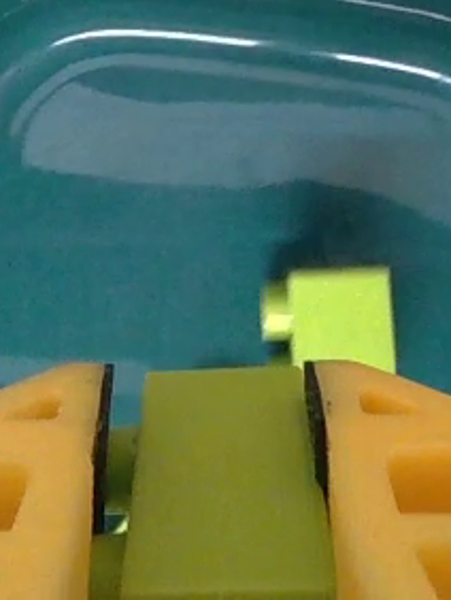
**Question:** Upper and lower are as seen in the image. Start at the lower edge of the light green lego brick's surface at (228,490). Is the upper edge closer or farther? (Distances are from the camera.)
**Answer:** Farther.

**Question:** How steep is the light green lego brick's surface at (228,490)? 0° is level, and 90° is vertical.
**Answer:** 60 degrees.

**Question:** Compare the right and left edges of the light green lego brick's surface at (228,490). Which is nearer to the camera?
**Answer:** Right.

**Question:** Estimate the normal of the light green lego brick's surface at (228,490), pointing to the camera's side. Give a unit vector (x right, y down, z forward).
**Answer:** x=-0.13, y=-0.83, z=-0.54

